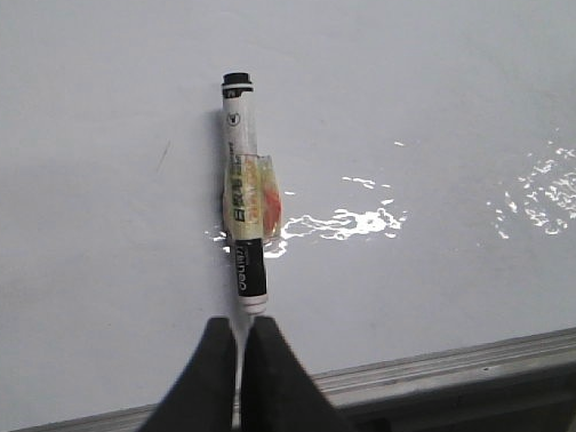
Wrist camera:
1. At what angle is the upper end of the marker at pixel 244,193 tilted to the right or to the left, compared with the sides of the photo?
4° to the left
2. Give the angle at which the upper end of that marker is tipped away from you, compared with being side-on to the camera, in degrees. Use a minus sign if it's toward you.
-4
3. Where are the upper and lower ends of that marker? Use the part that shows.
235,73 and 254,314
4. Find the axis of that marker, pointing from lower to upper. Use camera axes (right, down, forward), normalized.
[-0.07, -0.99, -0.11]
